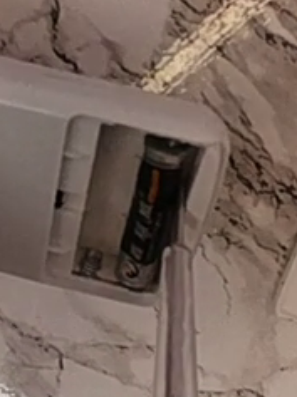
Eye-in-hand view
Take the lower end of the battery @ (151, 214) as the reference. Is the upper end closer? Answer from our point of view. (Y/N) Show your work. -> Ends: upper (172, 140); lower (130, 288)
Axis, lower to upper (right, down, forward): [0.22, -0.78, -0.58]
Result: Y
